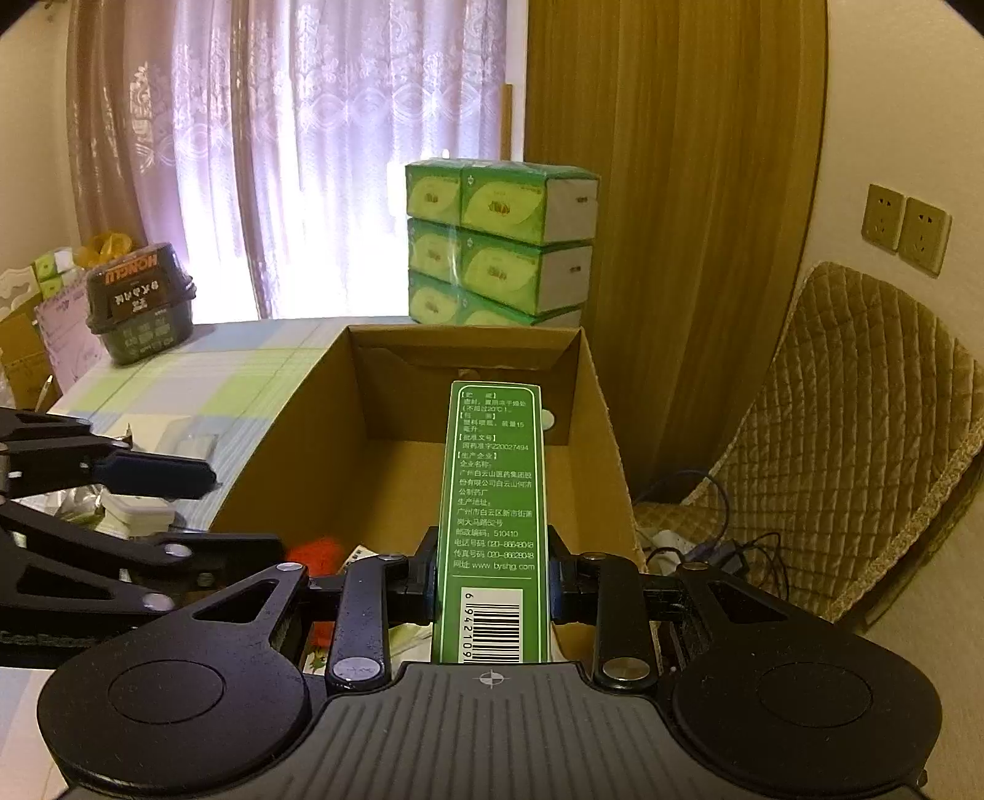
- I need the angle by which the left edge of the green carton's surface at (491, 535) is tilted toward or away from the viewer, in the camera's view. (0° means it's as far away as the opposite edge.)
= Toward the viewer by 1°
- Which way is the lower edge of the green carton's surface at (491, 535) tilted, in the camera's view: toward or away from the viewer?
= Toward the viewer
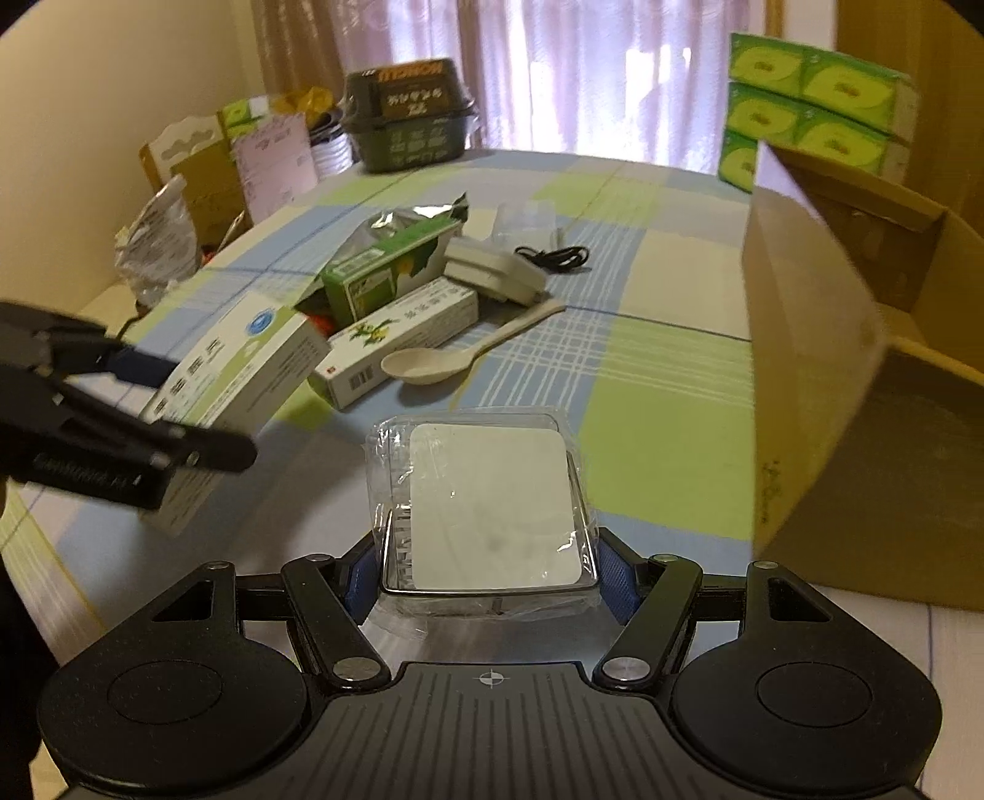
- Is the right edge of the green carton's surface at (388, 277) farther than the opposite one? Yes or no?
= Yes
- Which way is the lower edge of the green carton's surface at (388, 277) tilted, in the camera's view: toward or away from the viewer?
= Away from the viewer
